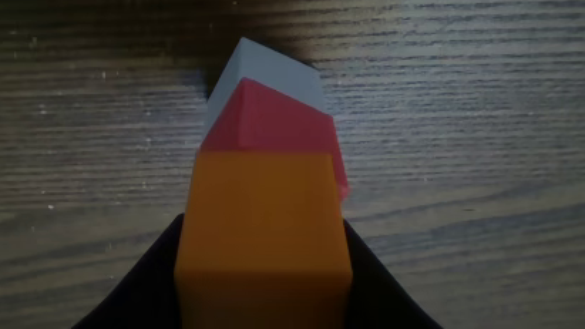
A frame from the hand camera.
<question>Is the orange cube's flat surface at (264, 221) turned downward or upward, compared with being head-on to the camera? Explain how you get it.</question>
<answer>Normal (right, down, forward): [0.11, -0.63, -0.77]
Result: Upward.</answer>
